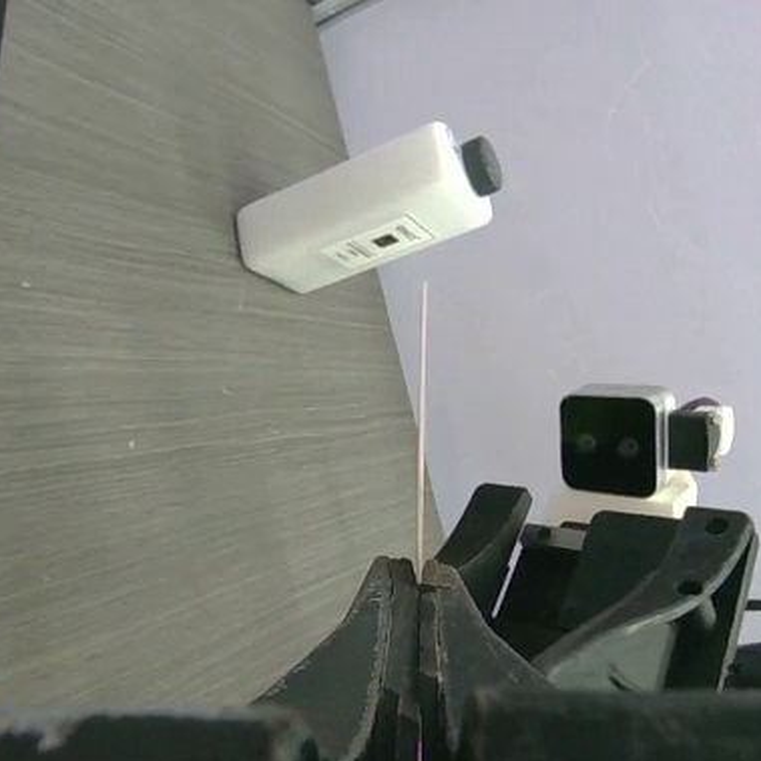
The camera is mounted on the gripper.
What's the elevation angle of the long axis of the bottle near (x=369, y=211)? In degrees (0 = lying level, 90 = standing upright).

89 degrees

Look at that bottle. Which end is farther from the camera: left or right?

left

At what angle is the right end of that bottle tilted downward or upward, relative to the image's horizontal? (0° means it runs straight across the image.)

up by 22 degrees

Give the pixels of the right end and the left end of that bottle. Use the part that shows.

(x=497, y=159) and (x=243, y=261)

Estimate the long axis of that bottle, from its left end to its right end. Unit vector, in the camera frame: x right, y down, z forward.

x=0.88, y=-0.27, z=-0.40

